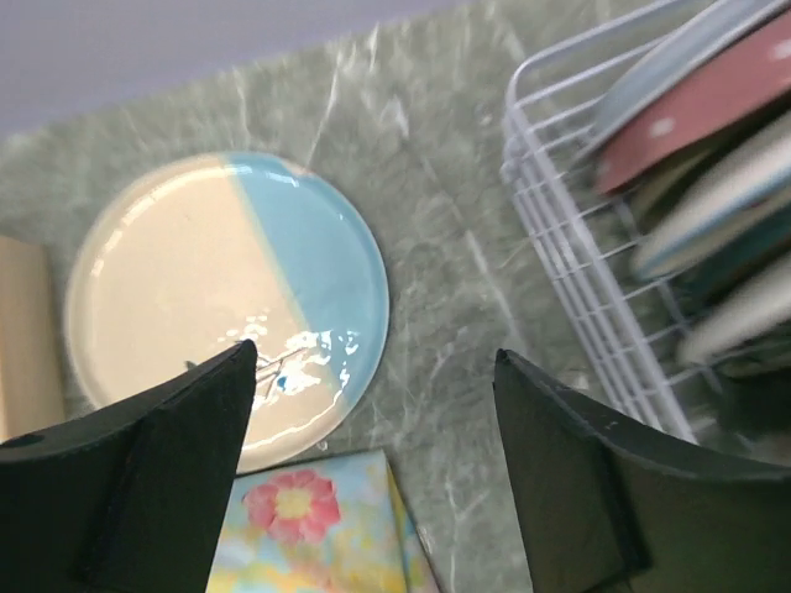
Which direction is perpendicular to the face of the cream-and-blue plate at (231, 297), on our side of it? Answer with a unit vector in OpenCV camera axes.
x=0.00, y=-0.12, z=-0.99
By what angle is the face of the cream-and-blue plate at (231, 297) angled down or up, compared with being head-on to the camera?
up by 7°
